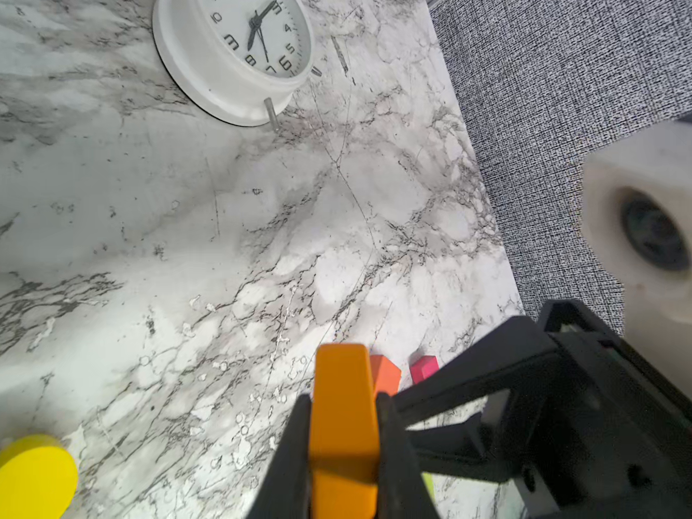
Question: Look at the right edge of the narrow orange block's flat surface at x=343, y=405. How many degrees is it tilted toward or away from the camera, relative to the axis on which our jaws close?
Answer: Away from the camera by 4°

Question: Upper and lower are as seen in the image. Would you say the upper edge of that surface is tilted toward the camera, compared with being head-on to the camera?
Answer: No

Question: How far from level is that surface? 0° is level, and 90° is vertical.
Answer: 55°

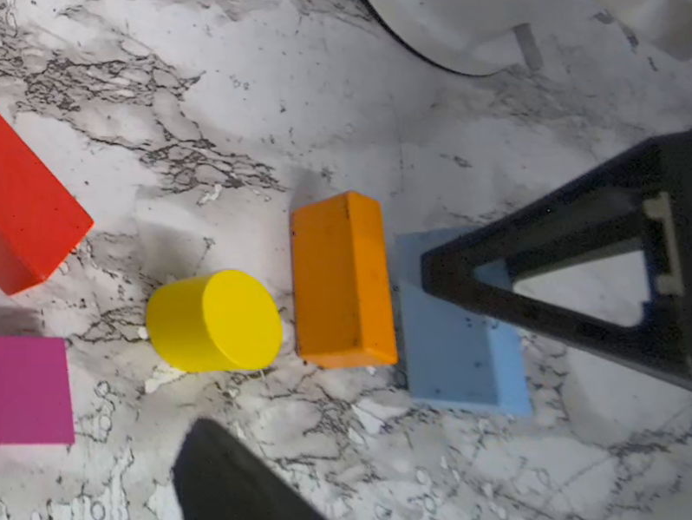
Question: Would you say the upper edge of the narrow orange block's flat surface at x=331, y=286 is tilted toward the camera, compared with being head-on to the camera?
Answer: No

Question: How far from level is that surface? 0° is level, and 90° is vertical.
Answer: 90°

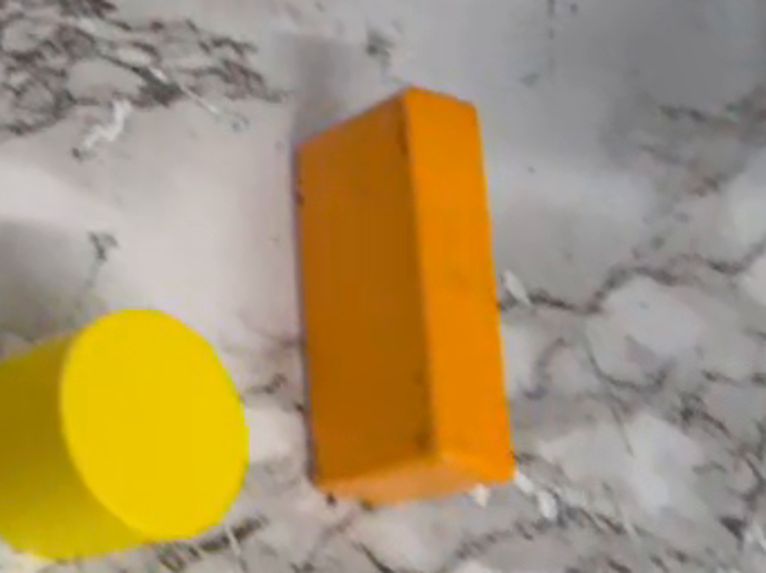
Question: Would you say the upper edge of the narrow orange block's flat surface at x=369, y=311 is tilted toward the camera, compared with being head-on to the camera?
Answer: No

